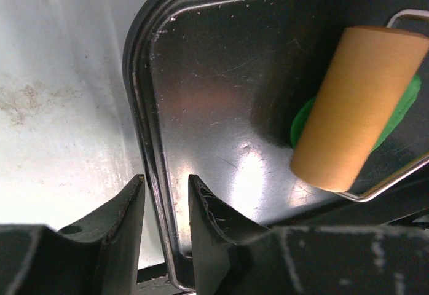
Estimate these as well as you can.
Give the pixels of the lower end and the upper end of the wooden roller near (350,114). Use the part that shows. (314,186) and (394,28)
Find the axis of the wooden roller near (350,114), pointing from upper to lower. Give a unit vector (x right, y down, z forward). x=-0.22, y=0.87, z=0.44
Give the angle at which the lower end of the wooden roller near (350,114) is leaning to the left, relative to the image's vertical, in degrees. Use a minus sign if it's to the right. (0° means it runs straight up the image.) 27
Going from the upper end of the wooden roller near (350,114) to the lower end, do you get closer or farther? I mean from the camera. farther
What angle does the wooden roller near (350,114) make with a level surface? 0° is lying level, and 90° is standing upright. 2 deg
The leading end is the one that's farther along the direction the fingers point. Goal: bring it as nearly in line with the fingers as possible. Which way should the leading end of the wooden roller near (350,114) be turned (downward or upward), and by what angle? turn it 68 deg down
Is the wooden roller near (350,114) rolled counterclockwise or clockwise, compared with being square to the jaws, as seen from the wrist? CW
